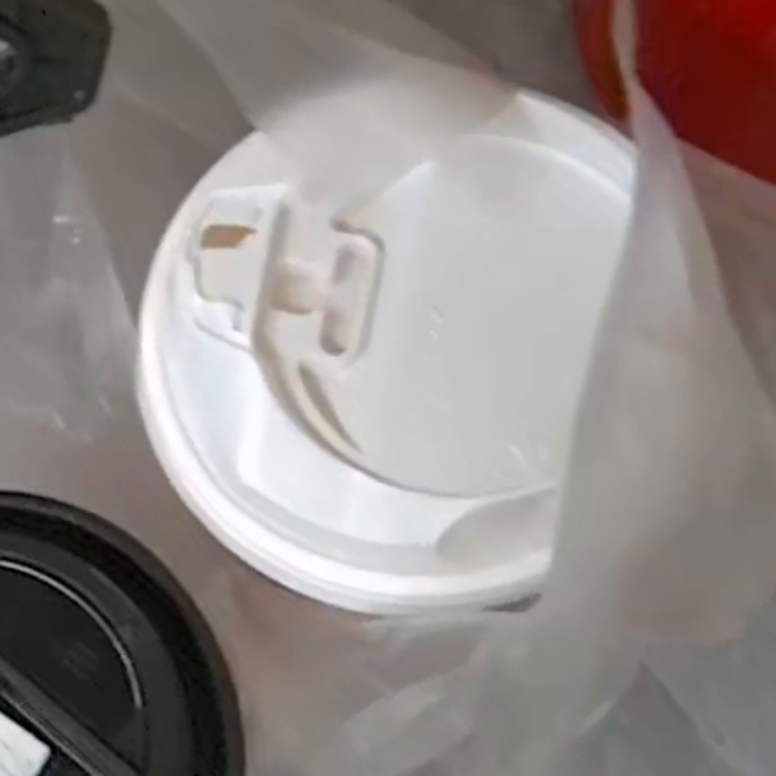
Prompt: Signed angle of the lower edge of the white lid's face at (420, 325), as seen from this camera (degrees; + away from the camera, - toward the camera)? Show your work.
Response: Normal (right, down, forward): [0.13, -0.27, -0.95]
Result: -18

